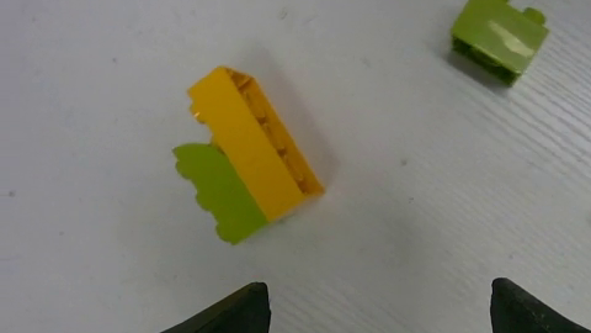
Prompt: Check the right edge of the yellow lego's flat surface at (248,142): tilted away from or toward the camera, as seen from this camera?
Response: toward the camera

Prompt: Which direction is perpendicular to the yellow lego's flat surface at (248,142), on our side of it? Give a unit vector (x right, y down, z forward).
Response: [-0.32, 0.02, -0.95]

